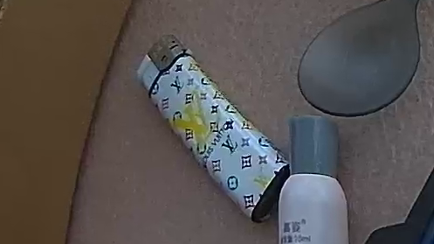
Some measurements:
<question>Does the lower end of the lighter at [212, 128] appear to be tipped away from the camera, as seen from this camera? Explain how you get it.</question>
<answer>Ends: lower [278, 204]; upper [151, 47]
Axis, upper to lower (right, down, forward): [0.52, 0.58, -0.63]
Result: no</answer>
